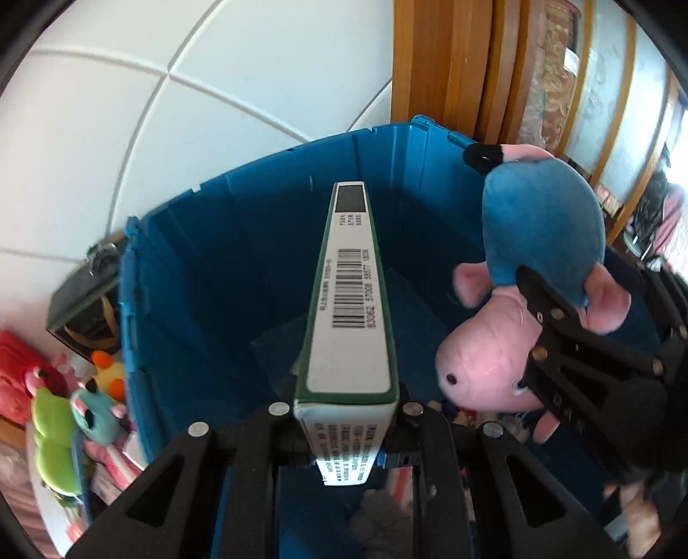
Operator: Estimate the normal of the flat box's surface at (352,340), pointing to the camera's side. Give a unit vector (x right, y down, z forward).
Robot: x=-0.02, y=-0.77, z=-0.64
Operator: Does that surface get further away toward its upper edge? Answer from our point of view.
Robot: Yep
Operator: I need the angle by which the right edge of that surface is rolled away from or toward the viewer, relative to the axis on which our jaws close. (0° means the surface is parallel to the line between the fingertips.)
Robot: Toward by 2°
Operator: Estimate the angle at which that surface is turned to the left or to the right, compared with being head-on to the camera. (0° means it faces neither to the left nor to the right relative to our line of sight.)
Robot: 0°
